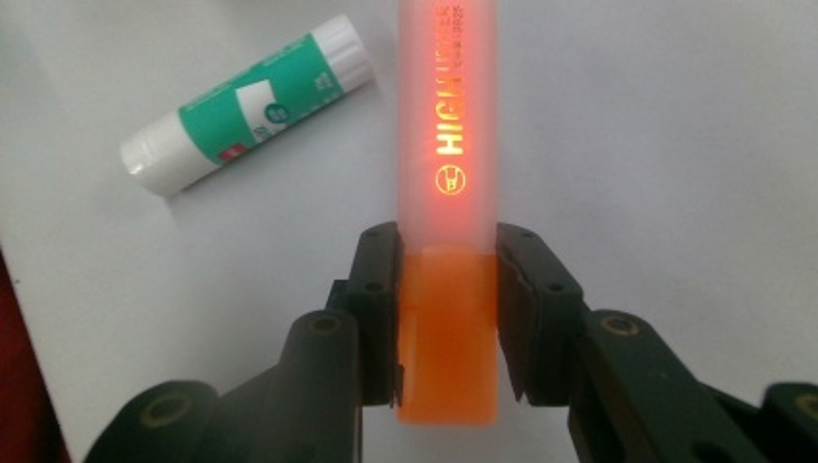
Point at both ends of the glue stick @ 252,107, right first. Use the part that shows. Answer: 361,44 and 133,176
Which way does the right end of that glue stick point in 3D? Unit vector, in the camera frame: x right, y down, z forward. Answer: [0.87, -0.49, -0.03]
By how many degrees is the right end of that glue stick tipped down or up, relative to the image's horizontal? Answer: 30° up
